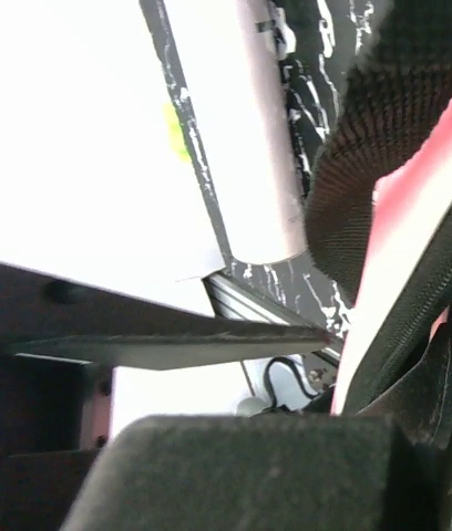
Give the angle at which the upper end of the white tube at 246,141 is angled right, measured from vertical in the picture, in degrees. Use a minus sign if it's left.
-14
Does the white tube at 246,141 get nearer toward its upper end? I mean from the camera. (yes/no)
Yes
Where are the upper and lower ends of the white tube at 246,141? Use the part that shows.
211,0 and 276,261
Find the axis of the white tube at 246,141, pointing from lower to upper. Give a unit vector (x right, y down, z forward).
x=-0.24, y=-0.86, z=-0.45
